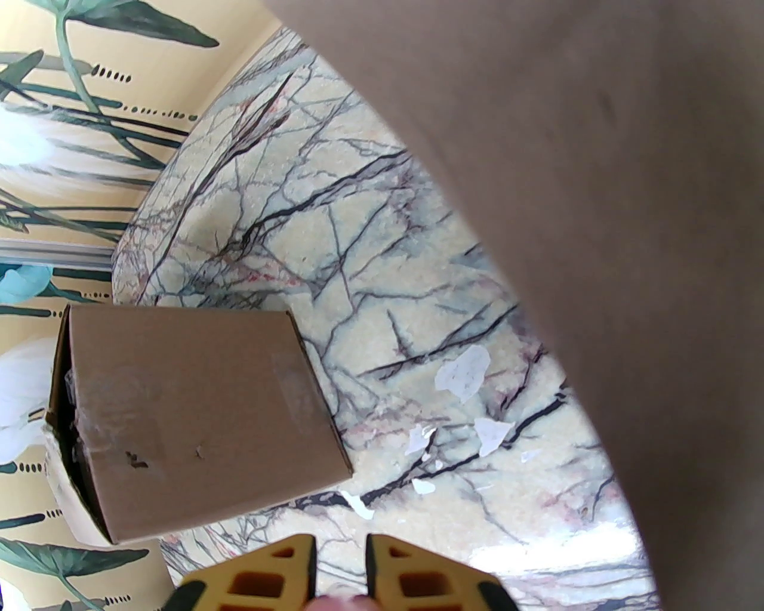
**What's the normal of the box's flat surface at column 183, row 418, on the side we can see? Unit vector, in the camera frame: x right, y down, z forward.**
[0.65, -0.53, -0.54]

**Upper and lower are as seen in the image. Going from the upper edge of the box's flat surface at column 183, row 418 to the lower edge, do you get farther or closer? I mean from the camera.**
closer

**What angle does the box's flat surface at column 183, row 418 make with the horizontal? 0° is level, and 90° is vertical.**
86 degrees

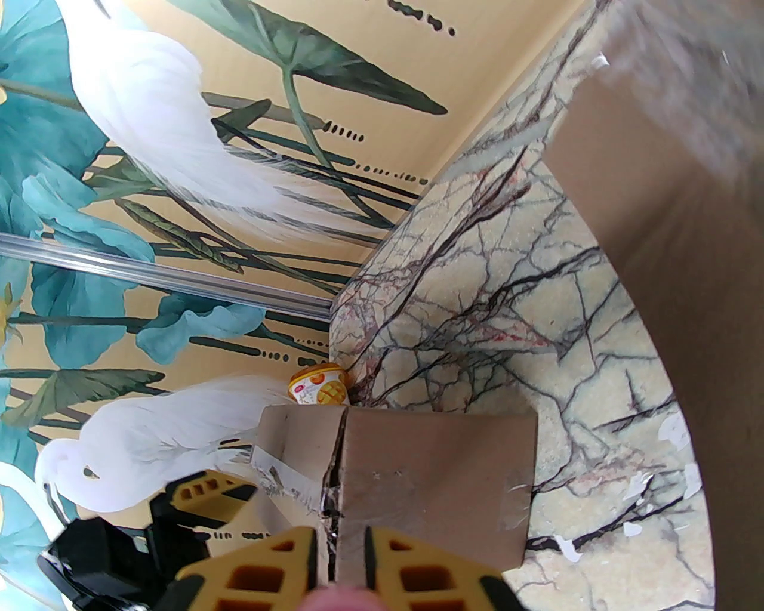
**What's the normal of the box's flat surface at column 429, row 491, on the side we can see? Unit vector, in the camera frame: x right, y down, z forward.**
[0.47, -0.25, -0.85]

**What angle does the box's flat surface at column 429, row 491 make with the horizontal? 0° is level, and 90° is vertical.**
90 degrees

